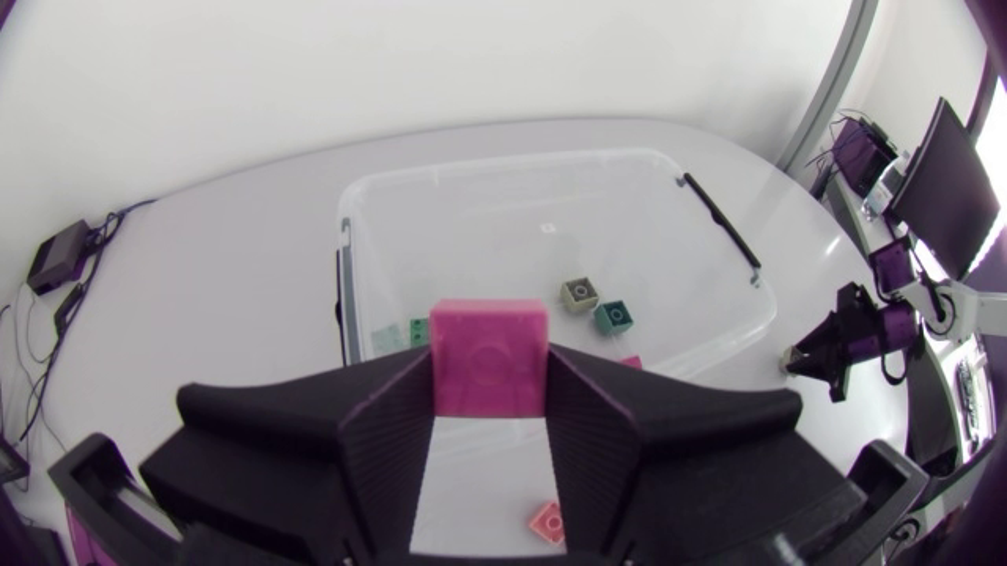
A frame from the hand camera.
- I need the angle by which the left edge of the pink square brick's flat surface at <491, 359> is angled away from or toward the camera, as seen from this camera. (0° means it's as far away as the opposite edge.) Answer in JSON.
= {"direction": "away", "degrees": 2}
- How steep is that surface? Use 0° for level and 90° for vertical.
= 38°.
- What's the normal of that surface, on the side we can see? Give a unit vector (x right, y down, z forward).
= [0.01, 0.06, -1.00]
